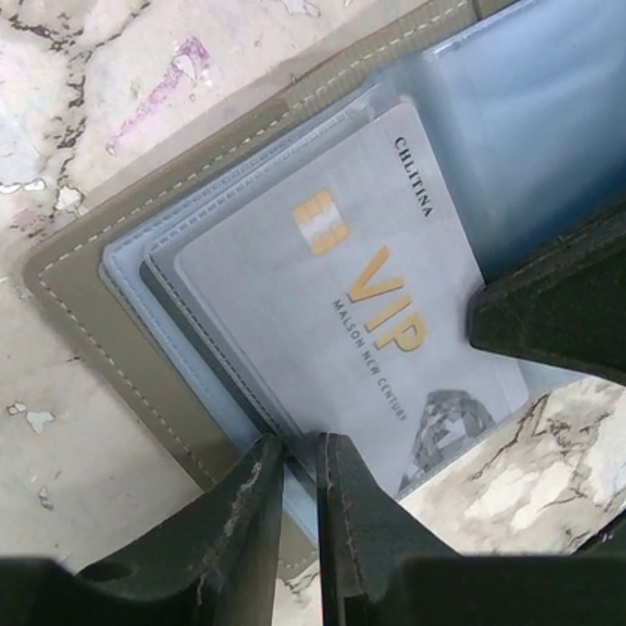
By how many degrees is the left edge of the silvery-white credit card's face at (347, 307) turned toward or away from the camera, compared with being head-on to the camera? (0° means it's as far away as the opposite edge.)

27° toward

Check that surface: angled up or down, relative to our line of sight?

down

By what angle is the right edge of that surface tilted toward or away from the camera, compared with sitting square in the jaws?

24° away

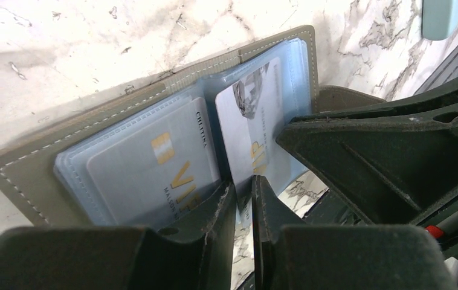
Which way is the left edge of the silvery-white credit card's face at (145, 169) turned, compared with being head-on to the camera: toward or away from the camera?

toward

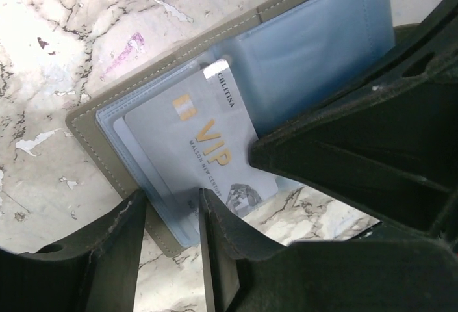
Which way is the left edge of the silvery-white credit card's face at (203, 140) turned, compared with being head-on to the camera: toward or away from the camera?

toward

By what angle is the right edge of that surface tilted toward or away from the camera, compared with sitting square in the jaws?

12° away

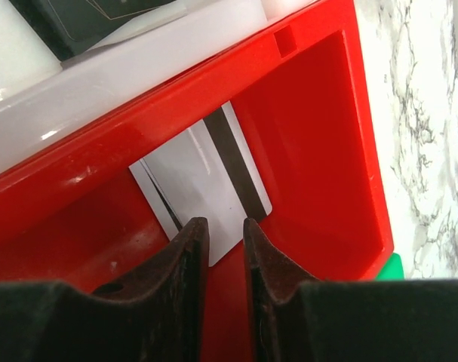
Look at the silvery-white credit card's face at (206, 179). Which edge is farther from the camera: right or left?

right

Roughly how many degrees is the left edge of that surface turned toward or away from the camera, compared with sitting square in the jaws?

37° toward

